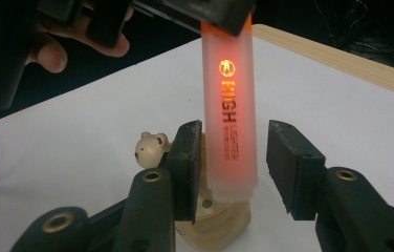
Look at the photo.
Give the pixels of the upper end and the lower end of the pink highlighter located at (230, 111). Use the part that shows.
(226, 16) and (233, 201)
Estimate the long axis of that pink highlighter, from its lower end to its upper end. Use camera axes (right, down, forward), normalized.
(-0.05, -0.99, -0.09)
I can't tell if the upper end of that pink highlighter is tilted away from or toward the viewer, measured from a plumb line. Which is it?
Away.
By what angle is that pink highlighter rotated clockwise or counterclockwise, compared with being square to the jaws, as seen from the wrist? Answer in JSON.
{"direction": "CCW", "degrees": 3}
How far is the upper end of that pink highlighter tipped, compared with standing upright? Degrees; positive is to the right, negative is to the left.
4
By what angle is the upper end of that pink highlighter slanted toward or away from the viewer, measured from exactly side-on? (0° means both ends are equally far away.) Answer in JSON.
{"direction": "toward", "degrees": 2}
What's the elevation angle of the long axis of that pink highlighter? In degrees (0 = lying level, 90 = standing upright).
51 degrees.
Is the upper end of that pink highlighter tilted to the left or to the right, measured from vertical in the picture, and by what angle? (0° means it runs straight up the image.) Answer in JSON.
{"direction": "left", "degrees": 2}
